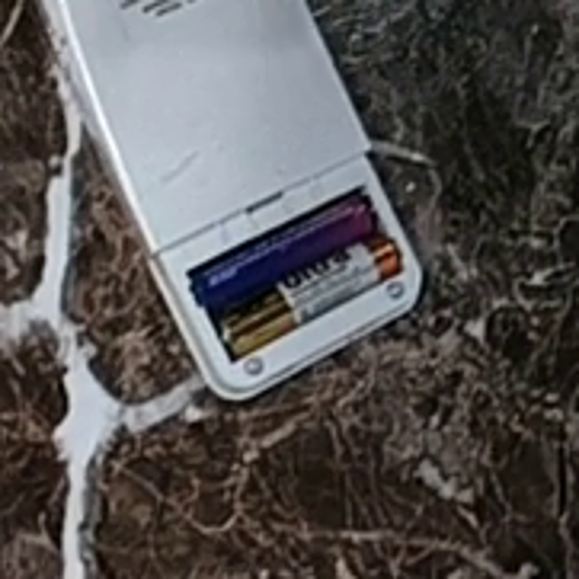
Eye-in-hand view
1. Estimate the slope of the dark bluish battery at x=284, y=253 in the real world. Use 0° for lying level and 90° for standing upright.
0 degrees.
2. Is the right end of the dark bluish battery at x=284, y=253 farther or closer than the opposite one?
Farther.
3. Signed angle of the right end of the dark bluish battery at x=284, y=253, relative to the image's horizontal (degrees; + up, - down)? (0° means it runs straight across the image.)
27
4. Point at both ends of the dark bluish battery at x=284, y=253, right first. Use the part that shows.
x=373, y=208 and x=196, y=299
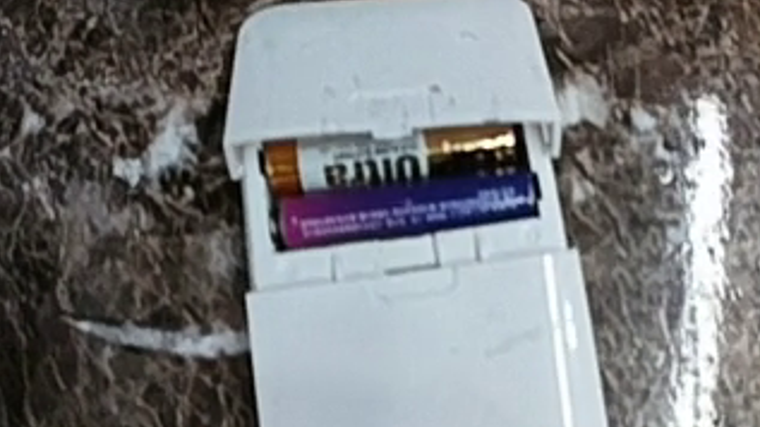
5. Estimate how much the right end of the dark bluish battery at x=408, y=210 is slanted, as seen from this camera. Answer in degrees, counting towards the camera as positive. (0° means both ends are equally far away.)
-2
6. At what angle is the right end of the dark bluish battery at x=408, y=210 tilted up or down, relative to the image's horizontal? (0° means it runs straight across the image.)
7 degrees up.
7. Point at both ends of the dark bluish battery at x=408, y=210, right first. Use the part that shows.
x=537, y=194 and x=279, y=225
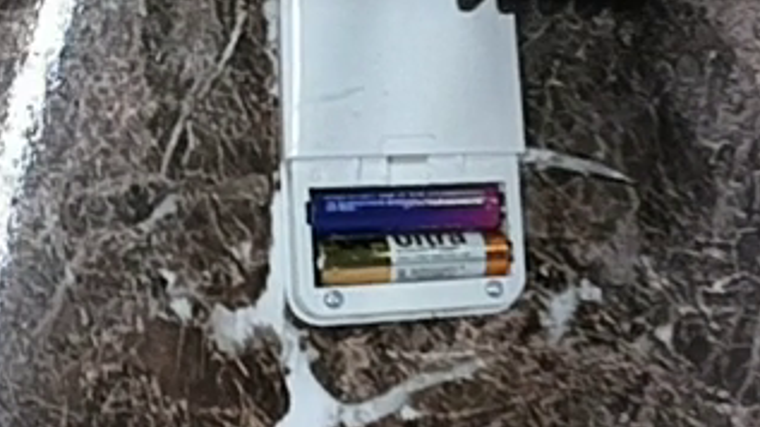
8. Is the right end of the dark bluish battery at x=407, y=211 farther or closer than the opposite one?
Farther.
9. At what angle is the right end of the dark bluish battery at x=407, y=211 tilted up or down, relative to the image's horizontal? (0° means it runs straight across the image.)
2 degrees up.
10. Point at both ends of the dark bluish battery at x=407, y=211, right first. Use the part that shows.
x=504, y=209 and x=310, y=214
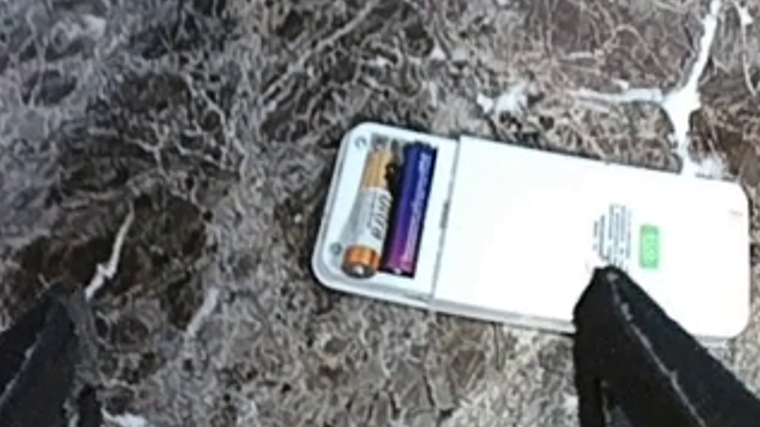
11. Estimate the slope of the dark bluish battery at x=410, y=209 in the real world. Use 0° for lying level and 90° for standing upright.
1 degree.
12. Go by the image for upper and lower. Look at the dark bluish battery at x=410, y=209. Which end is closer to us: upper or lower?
Lower.
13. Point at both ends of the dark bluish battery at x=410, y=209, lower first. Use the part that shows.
x=398, y=275 and x=422, y=144
